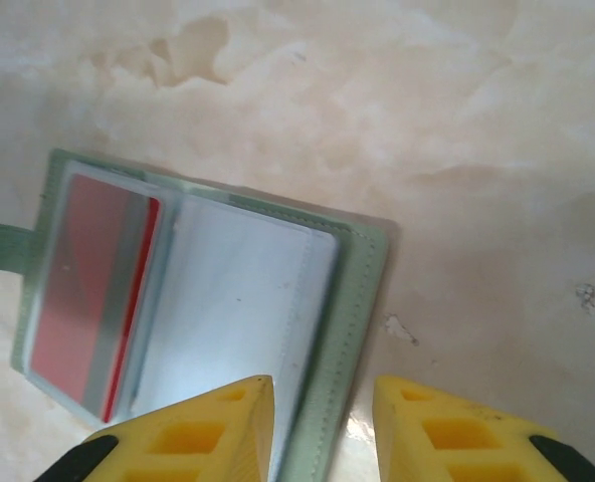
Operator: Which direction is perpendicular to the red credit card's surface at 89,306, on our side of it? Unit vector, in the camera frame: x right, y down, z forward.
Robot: (-0.48, -0.01, -0.88)
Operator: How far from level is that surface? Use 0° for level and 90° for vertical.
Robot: 3°
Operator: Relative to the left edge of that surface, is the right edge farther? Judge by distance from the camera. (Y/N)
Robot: N
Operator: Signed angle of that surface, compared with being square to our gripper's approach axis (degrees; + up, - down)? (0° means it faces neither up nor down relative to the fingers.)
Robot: 26
